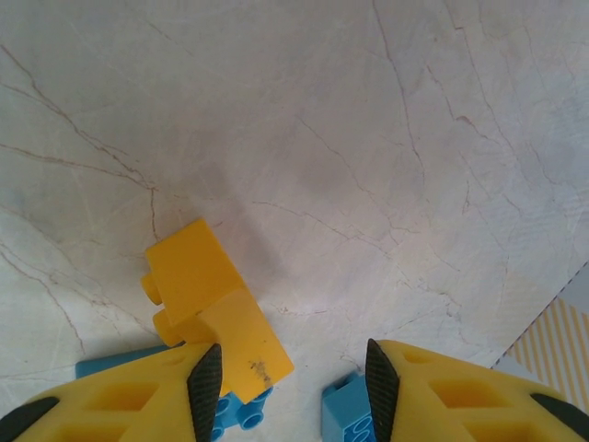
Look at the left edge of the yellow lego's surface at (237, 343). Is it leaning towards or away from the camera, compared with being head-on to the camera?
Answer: Towards.
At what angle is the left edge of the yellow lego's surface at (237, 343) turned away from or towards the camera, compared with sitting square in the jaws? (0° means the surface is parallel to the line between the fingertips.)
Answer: Towards by 30 degrees.
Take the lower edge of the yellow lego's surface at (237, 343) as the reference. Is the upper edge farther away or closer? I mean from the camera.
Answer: Closer.
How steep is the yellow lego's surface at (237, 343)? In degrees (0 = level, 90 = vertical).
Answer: 7 degrees.
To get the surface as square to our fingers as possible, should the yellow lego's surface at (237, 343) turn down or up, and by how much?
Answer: Turn it up by 1 degree.
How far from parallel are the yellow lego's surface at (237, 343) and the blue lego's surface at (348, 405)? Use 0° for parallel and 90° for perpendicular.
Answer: 85 degrees.
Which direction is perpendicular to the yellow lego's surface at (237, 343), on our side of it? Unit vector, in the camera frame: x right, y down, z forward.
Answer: x=0.52, y=0.38, z=-0.77
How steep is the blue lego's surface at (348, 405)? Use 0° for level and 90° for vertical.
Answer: 89 degrees.
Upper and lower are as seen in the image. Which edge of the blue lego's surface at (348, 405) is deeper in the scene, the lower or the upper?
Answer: Upper.
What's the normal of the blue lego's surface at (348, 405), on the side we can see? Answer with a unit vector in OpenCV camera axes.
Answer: x=-0.11, y=-0.80, z=-0.60
